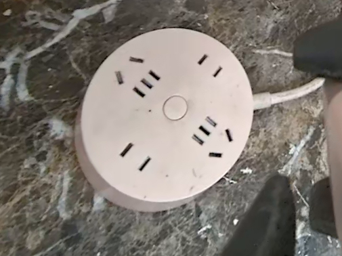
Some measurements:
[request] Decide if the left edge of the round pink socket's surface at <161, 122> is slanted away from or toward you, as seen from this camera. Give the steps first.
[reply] Normal (right, down, forward): (0.22, -0.24, -0.95)
Result: toward
